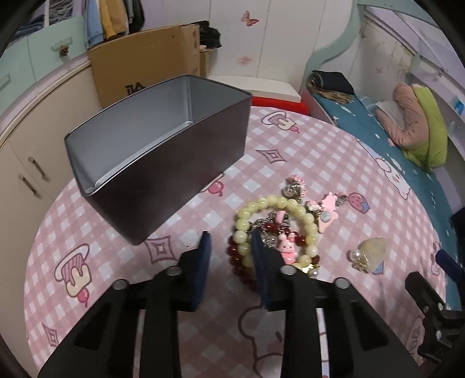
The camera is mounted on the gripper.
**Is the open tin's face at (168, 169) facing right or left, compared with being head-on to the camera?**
Right

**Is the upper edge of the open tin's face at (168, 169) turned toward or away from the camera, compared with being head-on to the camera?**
Toward

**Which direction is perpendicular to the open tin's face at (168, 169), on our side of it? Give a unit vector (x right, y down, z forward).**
(0.77, 0.54, -0.34)

